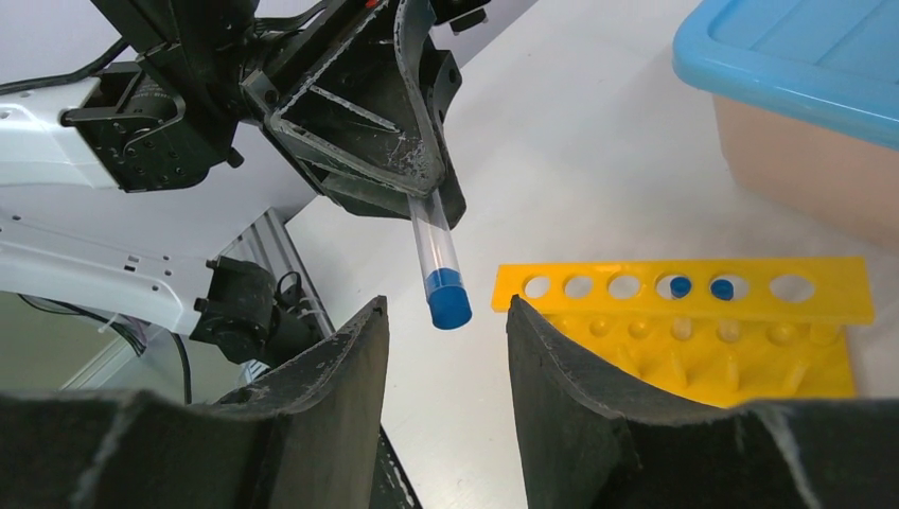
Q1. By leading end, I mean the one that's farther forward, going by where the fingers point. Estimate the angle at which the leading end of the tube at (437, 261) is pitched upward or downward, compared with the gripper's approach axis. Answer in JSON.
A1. {"direction": "down", "degrees": 4}

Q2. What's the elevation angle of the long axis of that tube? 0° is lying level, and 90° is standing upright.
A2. 2°

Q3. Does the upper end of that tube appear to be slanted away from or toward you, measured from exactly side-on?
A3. away

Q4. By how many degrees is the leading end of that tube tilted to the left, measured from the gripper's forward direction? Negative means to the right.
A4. 10

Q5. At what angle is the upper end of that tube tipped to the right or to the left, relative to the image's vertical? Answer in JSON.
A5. {"direction": "left", "degrees": 12}

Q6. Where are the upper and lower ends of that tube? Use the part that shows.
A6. (423, 193) and (452, 329)

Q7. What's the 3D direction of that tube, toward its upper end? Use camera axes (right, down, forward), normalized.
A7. x=-0.17, y=-0.72, z=0.68

